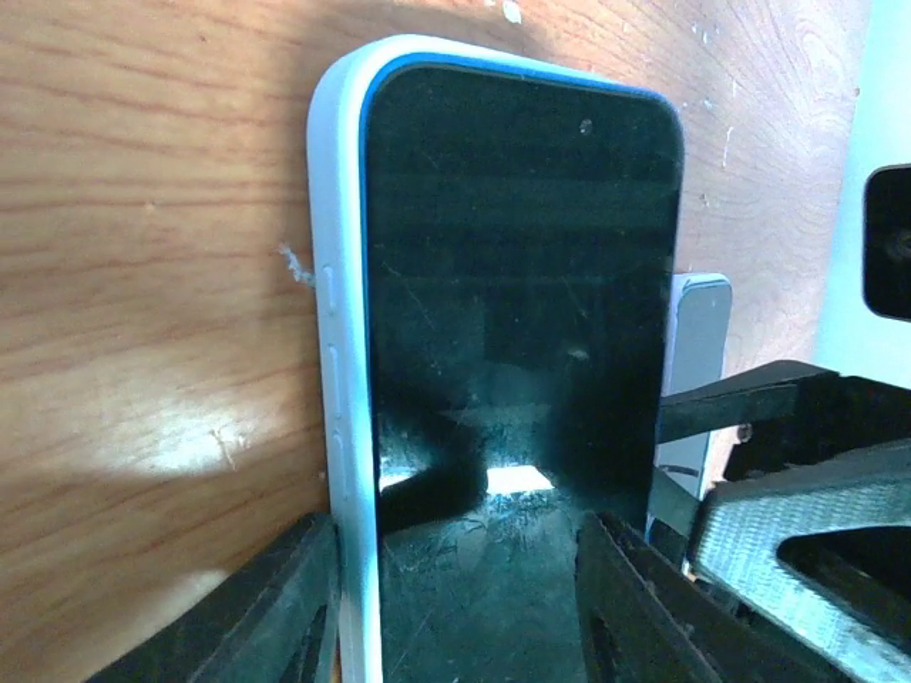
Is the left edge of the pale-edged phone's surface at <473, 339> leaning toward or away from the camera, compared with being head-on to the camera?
toward
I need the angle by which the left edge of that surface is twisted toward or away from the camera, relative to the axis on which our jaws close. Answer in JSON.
{"direction": "toward", "degrees": 34}
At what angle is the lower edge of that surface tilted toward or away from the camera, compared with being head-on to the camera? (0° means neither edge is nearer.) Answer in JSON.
{"direction": "away", "degrees": 14}
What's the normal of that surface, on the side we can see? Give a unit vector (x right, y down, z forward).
[0.56, 0.20, -0.81]
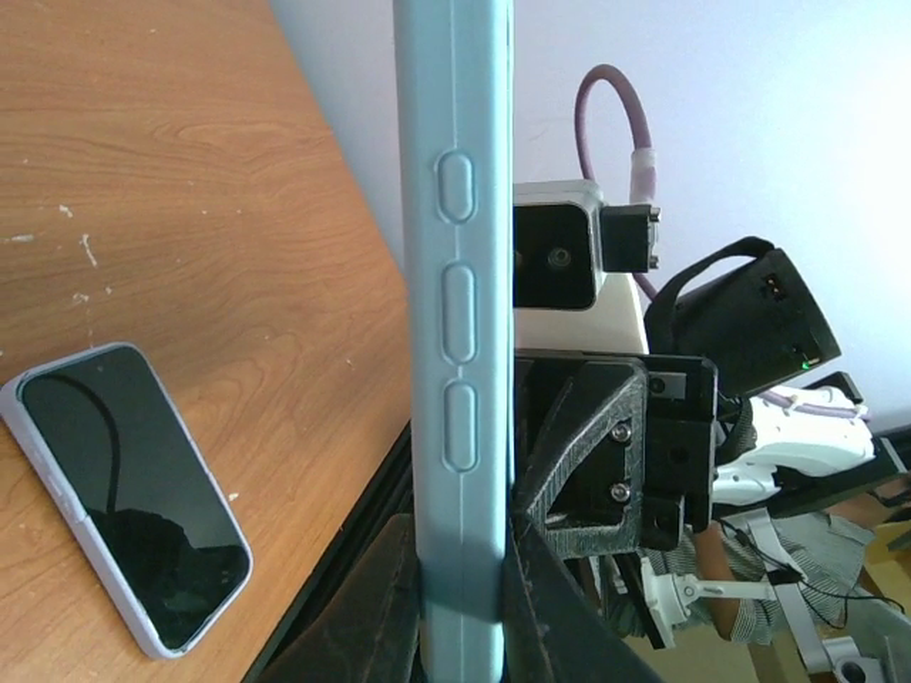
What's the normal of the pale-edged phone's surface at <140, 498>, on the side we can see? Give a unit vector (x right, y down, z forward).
[0.89, -0.33, -0.32]
